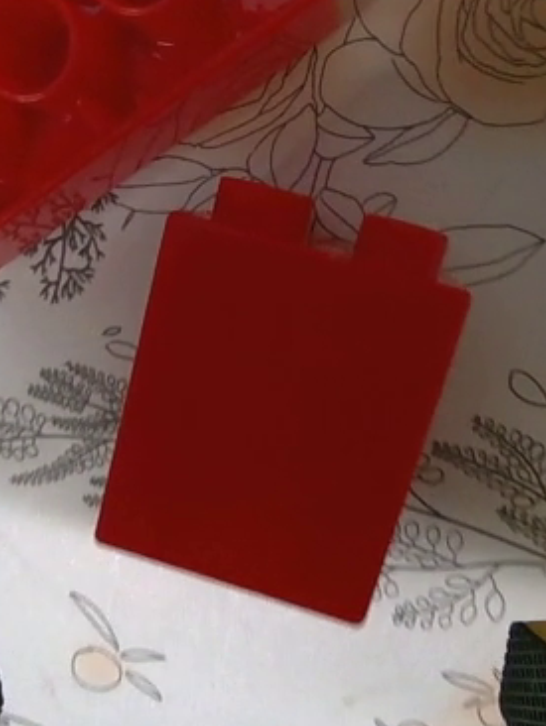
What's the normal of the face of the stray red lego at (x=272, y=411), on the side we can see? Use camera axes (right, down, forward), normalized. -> x=-0.13, y=0.19, z=-0.97
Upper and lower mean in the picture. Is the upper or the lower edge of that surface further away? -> Lower.
